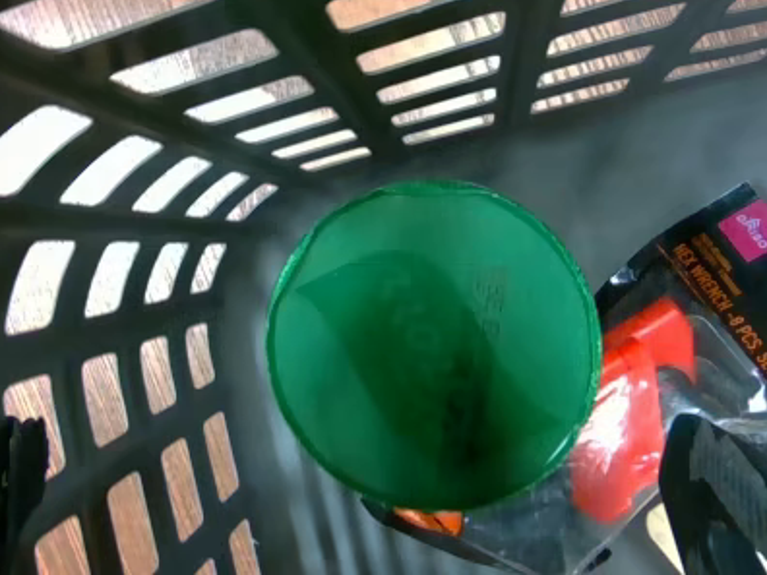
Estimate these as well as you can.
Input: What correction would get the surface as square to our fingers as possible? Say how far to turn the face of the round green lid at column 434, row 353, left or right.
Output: turn it 13 deg right
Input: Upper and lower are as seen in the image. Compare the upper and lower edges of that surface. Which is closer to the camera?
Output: the upper edge
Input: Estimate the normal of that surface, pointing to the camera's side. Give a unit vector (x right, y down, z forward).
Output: x=-0.15, y=0.11, z=-0.98
